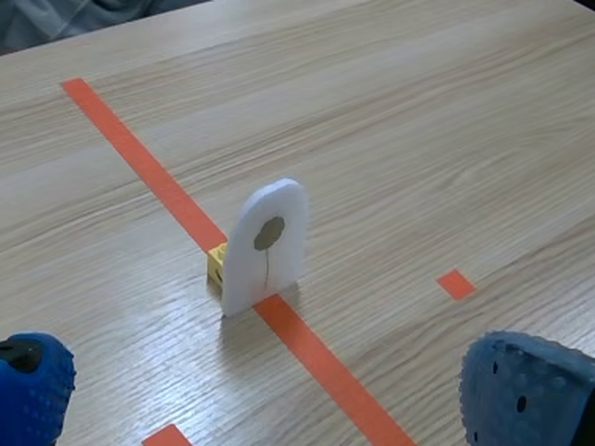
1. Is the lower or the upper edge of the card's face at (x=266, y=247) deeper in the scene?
Lower
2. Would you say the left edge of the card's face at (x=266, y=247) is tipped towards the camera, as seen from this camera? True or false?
True
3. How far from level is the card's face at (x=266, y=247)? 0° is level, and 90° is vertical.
82°
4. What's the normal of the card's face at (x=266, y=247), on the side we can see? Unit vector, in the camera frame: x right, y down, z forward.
x=0.60, y=0.52, z=-0.60
